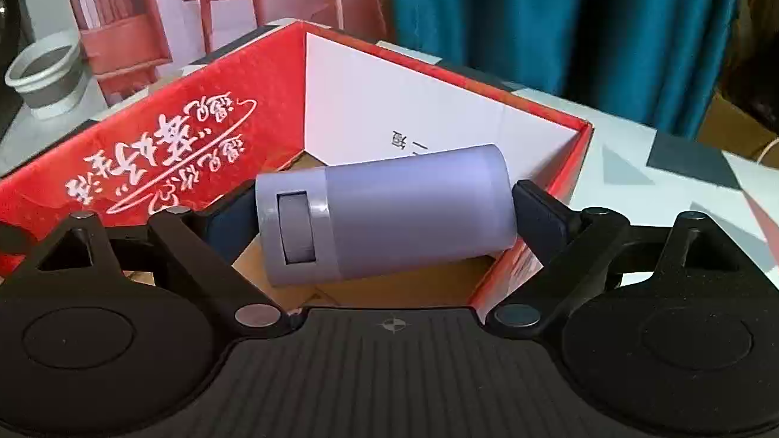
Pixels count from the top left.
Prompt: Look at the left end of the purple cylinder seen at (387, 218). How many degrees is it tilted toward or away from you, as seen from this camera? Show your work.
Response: Ends: left (260, 234); right (512, 193)
Axis, right to left (right, down, forward): [-0.98, 0.16, -0.08]
Result: Toward me by 4 degrees.

